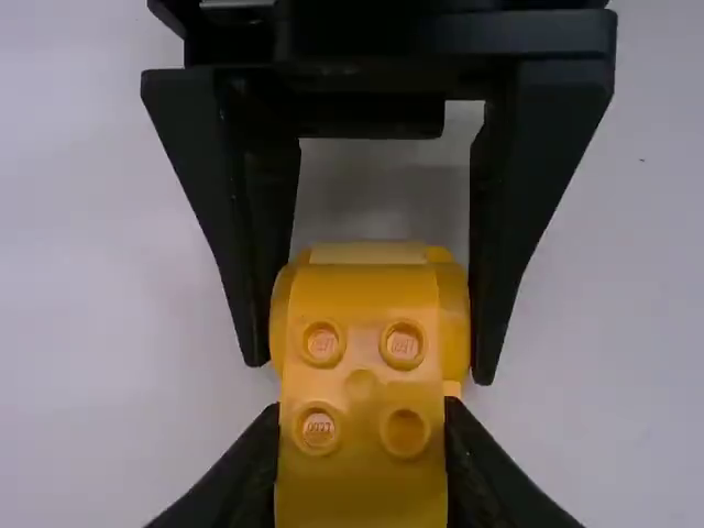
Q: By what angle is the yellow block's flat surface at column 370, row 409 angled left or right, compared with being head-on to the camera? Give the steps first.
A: Normal (right, down, forward): x=-0.05, y=-0.31, z=-0.95
Result: 1 degree left
